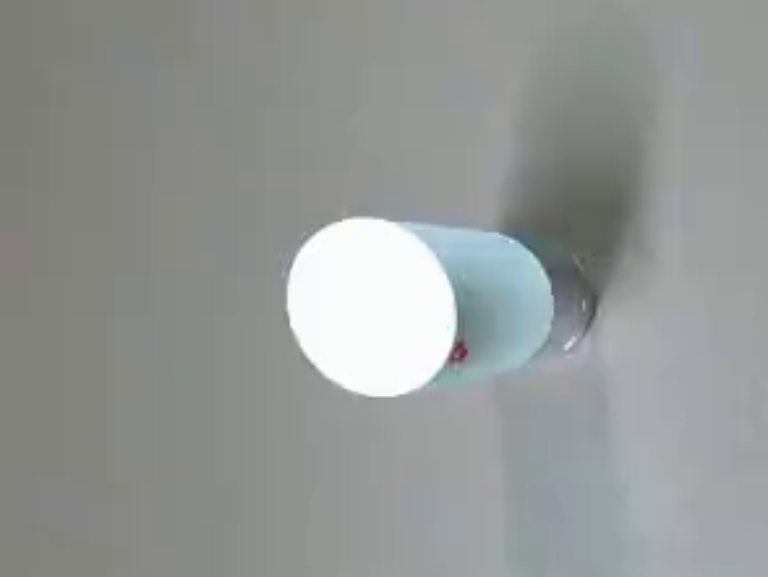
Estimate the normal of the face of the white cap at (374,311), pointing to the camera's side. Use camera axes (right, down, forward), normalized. x=-0.43, y=0.03, z=-0.90
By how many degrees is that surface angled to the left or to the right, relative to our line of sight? 26 degrees left
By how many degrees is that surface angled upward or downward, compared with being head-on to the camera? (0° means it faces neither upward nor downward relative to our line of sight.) 3 degrees down
